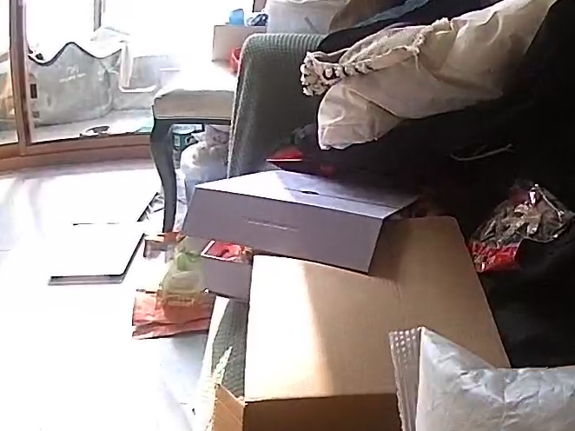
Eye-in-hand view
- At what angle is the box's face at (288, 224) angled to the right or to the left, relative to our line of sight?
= 20 degrees to the left.
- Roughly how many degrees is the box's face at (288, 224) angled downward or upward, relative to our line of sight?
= 17 degrees upward.
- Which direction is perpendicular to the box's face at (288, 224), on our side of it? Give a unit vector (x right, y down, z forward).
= [-0.33, -0.30, -0.90]
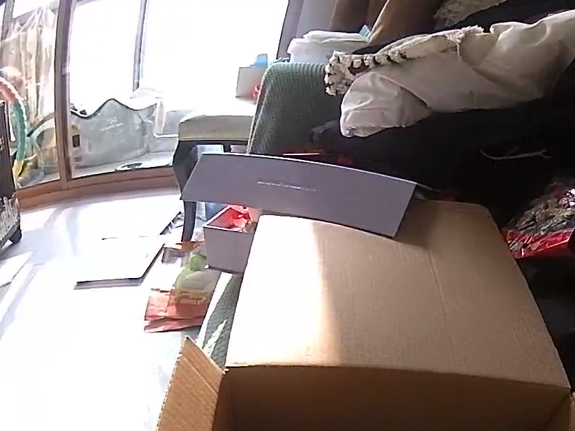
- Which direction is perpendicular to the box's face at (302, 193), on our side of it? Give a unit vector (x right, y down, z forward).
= [-0.32, -0.41, -0.86]
